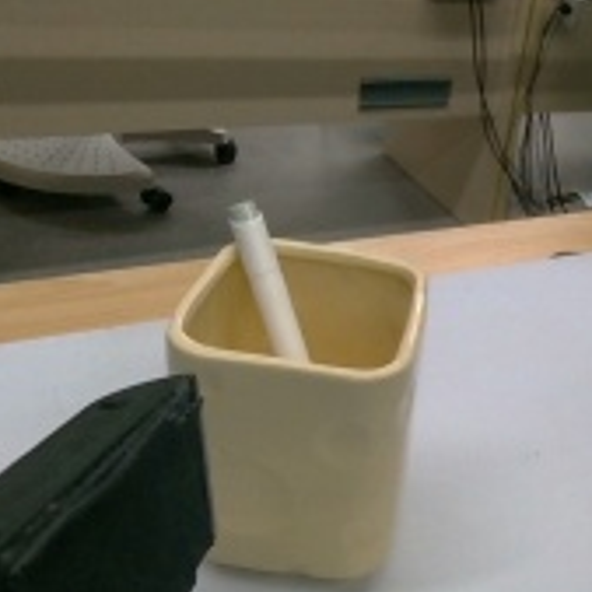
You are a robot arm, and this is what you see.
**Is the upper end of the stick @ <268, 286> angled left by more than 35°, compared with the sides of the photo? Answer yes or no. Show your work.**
Ends: upper <239, 202>; lower <297, 366>
Result: no

